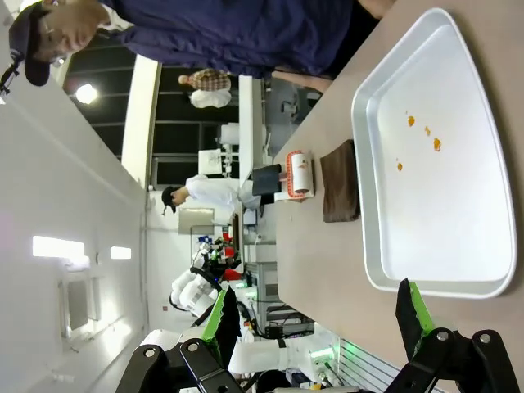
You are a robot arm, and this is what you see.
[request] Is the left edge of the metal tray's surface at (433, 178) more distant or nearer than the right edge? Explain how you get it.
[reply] Normal (right, down, forward): [-0.98, -0.01, -0.19]
Result: More distant
